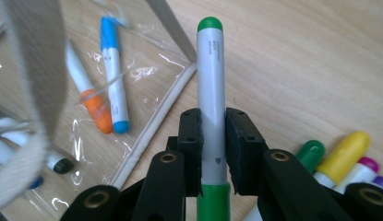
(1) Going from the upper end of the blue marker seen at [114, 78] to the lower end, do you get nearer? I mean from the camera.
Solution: Yes.
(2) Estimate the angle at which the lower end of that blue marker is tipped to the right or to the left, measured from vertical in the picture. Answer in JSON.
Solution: {"direction": "right", "degrees": 9}
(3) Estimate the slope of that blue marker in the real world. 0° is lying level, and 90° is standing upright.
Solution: 1°.
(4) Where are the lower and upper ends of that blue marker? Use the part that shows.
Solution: [123, 133] and [105, 17]
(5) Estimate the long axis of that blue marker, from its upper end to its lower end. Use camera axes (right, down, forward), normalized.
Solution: (0.25, 0.93, -0.29)
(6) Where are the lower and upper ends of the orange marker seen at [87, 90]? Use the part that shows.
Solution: [109, 133] and [63, 41]
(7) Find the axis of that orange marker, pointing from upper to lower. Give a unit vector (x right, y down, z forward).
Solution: (0.54, 0.79, -0.29)
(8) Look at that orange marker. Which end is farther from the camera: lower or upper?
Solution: Upper.
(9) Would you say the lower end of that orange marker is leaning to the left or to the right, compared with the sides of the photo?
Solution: Right.
